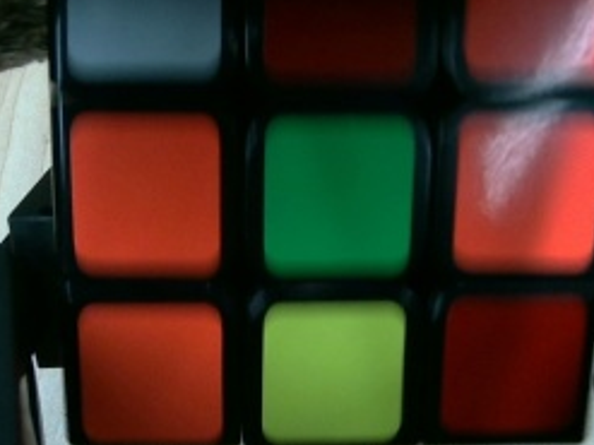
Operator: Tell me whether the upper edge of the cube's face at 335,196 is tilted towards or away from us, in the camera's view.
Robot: towards
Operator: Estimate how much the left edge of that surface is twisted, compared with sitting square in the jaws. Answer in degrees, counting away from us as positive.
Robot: 1
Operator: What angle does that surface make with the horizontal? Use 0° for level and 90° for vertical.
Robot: 37 degrees
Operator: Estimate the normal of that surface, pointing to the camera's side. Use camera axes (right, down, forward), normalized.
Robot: [0.06, 0.25, -0.97]
